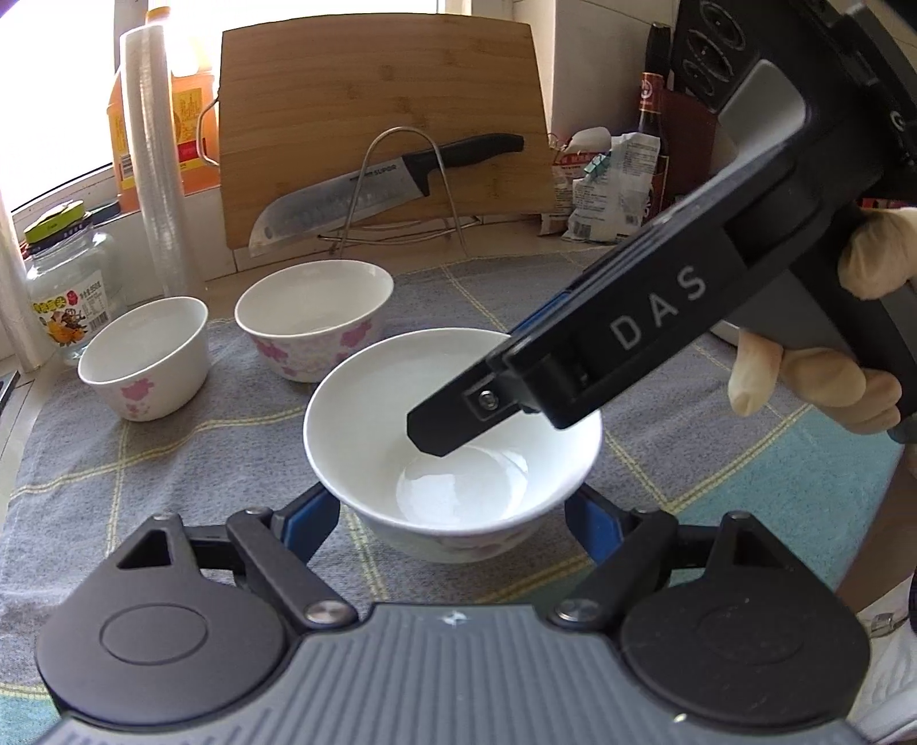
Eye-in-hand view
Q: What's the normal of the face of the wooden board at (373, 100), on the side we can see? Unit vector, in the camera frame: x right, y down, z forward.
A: (0.33, 0.23, -0.92)
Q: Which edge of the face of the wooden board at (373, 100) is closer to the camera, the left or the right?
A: left
